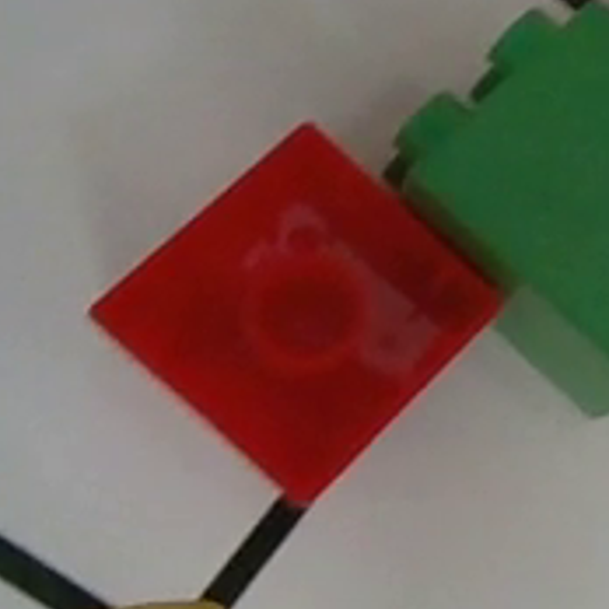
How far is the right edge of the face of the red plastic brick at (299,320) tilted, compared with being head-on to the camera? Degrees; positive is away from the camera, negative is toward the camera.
4
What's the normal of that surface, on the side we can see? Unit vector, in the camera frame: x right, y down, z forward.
x=0.07, y=-0.08, z=-0.99
